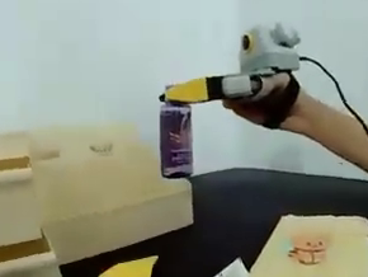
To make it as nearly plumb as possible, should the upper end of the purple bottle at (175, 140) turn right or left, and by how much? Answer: turn it 2° left
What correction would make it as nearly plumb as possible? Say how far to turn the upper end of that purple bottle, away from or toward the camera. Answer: turn it 2° away from the camera
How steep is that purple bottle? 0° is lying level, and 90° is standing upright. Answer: 87°
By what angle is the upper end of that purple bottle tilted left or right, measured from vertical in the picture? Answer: 0°
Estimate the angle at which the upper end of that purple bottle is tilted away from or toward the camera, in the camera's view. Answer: 7° toward the camera
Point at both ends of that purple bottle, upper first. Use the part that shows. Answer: (176, 103) and (176, 178)
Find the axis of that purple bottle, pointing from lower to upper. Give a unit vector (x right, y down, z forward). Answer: [0.00, -0.99, -0.11]
